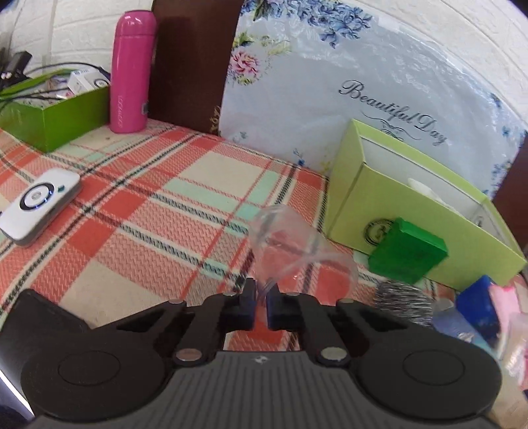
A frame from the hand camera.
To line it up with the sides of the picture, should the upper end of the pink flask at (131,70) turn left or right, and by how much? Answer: turn it left by 5 degrees
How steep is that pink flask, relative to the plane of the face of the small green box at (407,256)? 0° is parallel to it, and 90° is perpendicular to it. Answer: 5 degrees
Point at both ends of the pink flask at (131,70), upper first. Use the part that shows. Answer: (140,10) and (128,132)
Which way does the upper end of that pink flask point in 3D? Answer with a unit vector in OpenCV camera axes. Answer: [0.22, -0.78, -0.58]
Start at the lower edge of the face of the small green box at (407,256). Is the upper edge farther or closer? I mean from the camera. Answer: closer
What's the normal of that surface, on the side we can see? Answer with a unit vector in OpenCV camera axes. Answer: [-0.27, 0.60, -0.75]
